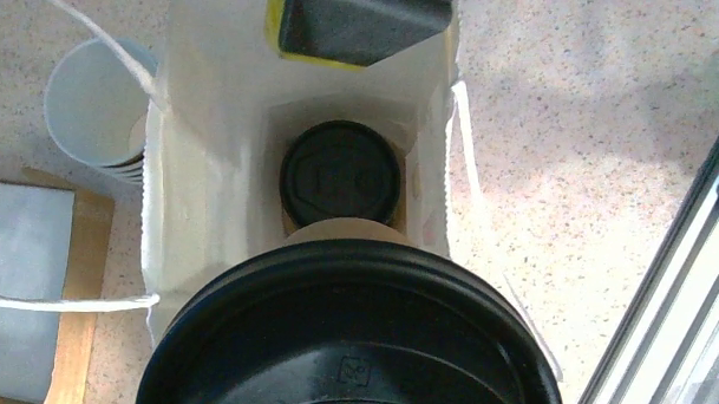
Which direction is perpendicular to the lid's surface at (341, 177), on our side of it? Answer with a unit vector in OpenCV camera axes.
x=-0.02, y=-0.12, z=-0.99
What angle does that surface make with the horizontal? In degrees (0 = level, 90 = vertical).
6°
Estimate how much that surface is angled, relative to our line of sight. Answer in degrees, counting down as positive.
-10
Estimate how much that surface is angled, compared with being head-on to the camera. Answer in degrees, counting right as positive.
-3
